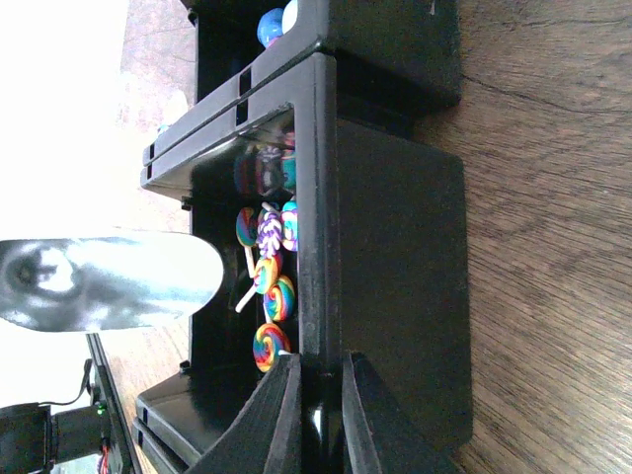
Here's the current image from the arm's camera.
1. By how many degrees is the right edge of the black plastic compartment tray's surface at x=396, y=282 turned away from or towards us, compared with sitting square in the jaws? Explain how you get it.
Normal (right, down, forward): (0.67, -0.06, -0.74)
Line between the fingertips: (1.00, 0.00, -0.01)
Result: 43 deg away from us.
